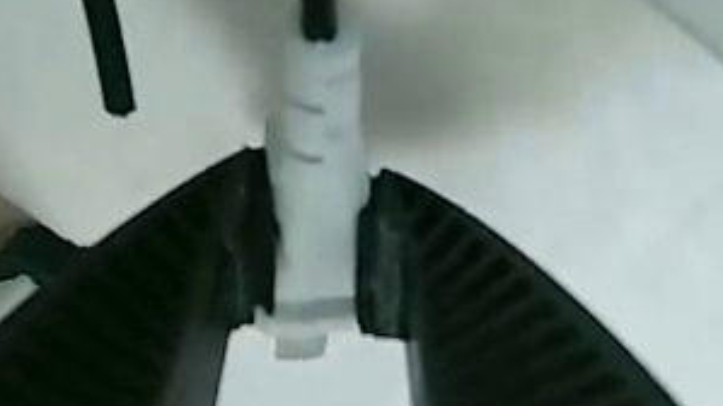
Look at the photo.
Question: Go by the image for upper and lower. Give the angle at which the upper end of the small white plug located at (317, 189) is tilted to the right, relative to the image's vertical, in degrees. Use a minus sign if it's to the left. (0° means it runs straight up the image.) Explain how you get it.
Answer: Ends: upper (320, 28); lower (314, 358)
Result: 1

